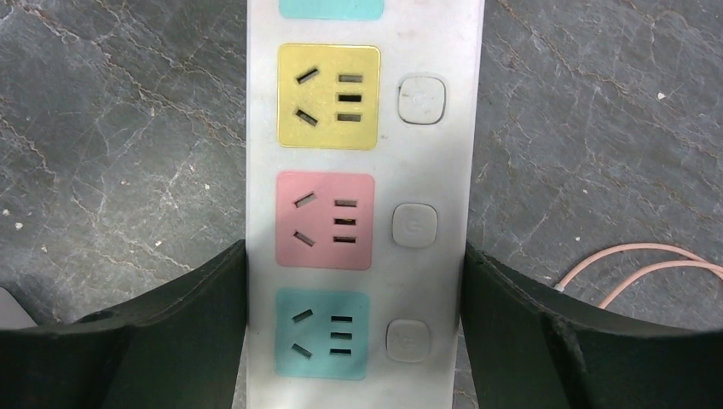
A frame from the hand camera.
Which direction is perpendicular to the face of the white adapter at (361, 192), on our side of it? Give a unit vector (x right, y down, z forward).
(0.00, 0.10, -0.99)
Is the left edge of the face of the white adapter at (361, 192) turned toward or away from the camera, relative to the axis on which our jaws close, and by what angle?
0 degrees.
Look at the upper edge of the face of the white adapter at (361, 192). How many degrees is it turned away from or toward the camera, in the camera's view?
4 degrees toward.
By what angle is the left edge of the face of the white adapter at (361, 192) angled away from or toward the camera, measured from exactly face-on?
0 degrees.
